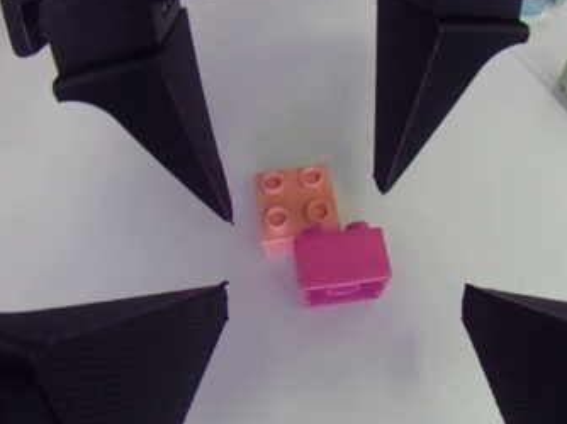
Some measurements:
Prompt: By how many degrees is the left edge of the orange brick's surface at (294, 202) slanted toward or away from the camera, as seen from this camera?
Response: 5° away.

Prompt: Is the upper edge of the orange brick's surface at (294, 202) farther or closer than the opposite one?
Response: Farther.

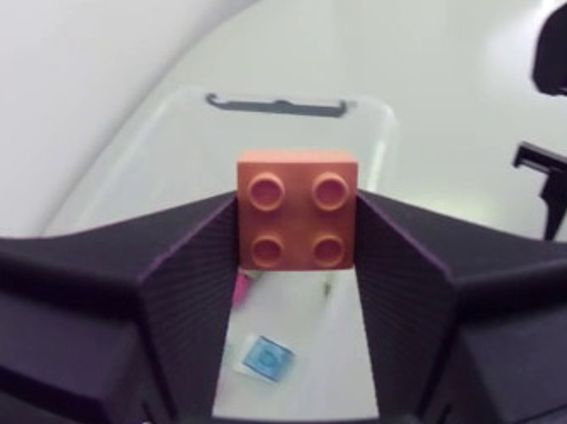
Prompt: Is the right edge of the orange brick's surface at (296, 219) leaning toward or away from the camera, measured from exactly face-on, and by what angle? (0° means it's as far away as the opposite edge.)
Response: 0°.

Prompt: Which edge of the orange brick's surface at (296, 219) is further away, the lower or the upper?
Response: Lower.

